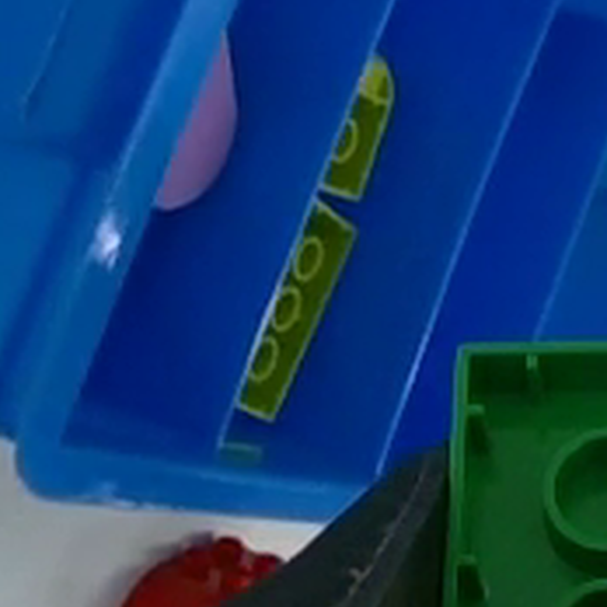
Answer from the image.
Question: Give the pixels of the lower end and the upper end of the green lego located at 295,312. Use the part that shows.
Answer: 252,415 and 338,210

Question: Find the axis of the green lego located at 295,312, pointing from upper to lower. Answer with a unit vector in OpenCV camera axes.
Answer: [-0.37, 0.93, -0.06]

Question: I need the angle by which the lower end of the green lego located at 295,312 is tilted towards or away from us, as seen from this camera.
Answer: 3° towards

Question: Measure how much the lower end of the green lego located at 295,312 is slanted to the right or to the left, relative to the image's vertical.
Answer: 23° left

